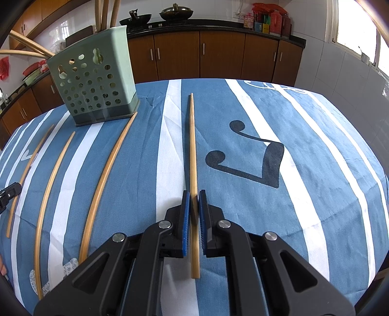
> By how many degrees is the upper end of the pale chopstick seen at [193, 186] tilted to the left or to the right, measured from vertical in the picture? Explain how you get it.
Ends: upper [191, 93]; lower [195, 278]
Result: To the left by 1 degree.
